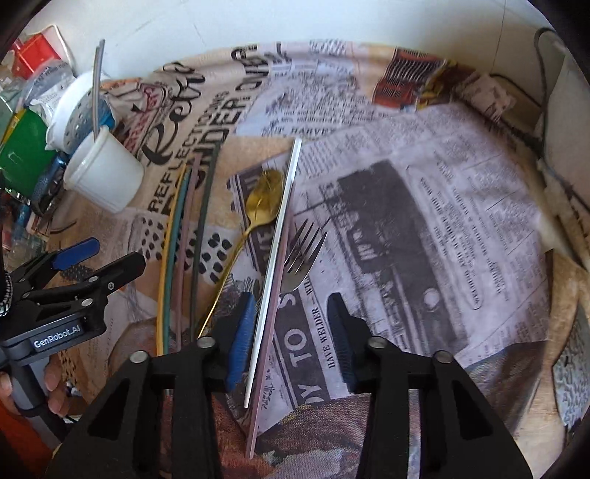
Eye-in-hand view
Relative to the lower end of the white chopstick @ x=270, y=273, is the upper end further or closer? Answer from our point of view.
Further.

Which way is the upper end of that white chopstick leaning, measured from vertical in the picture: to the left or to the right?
To the right.

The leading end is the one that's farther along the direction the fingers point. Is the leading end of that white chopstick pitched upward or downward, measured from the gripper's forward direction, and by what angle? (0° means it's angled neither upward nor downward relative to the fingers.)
58° upward.

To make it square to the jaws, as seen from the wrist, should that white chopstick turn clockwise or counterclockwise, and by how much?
Turn it 12° counterclockwise.

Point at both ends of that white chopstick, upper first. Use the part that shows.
x=298, y=138 and x=245, y=408

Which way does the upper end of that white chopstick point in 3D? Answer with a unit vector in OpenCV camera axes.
(0.16, -0.93, 0.32)

